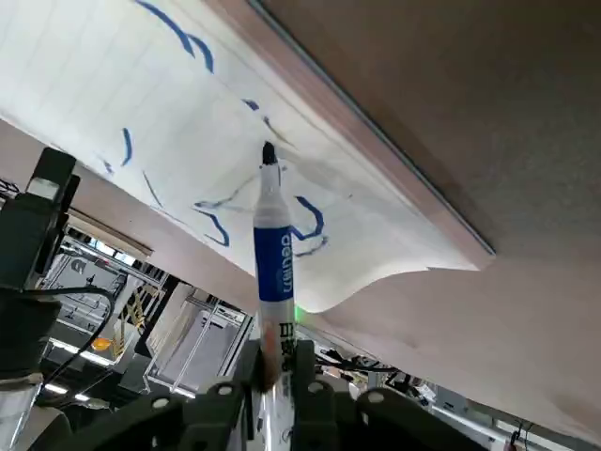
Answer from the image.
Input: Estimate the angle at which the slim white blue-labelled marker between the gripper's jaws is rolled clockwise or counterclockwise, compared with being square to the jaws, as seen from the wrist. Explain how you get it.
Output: Ends: lower (282, 450); upper (268, 142)
Axis, upper to lower (right, down, forward): (0.03, 0.98, 0.19)
Fingers: (0.01, -0.11, 0.99)
Result: counterclockwise by 1°
